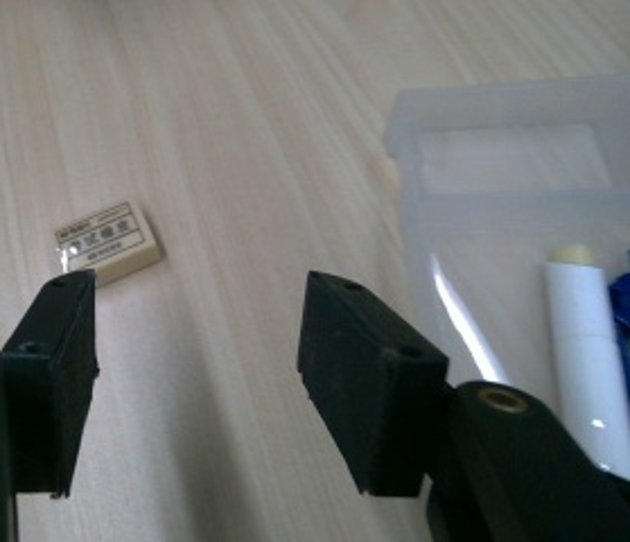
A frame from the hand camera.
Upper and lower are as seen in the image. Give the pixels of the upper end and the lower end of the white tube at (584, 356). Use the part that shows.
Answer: (575, 247) and (596, 472)
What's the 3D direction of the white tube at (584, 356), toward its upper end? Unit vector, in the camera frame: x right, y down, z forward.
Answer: [0.11, -0.90, 0.42]
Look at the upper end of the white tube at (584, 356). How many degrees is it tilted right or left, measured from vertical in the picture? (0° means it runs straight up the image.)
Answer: 5° left.
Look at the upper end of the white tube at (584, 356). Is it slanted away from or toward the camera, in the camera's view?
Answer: Away.
